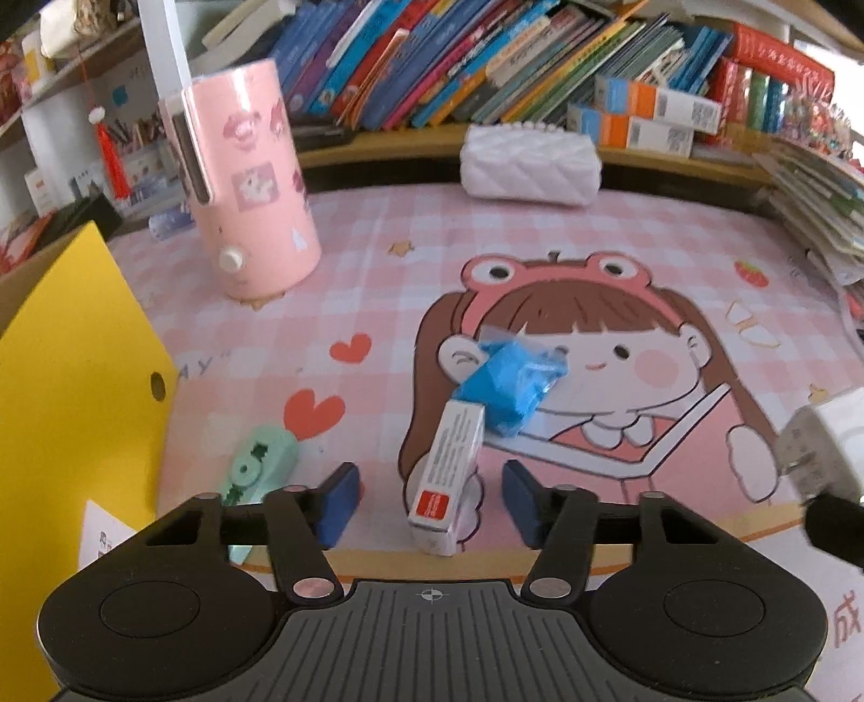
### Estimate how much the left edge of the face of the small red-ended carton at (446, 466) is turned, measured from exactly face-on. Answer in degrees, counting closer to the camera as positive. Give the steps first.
Normal (right, down, forward): [-0.13, -0.72, -0.68]
Result: -7

